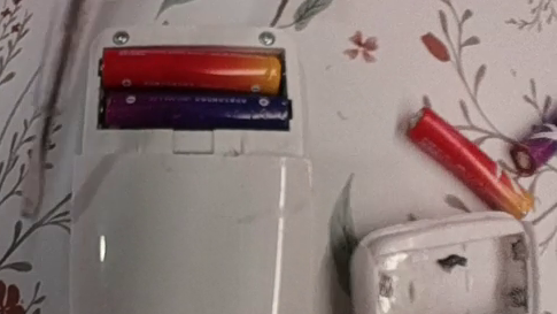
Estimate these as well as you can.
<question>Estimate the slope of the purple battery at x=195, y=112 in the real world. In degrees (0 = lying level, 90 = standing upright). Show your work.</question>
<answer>Ends: right x=290, y=115; left x=101, y=113
Axis, left to right (right, down, forward): [0.98, 0.02, 0.21]
Up: [0.09, -0.22, -0.97]
Result: 7°.</answer>
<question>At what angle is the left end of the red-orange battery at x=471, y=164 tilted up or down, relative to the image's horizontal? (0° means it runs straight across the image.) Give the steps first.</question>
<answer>Ends: left x=412, y=119; right x=527, y=214
Result: 39° up.</answer>
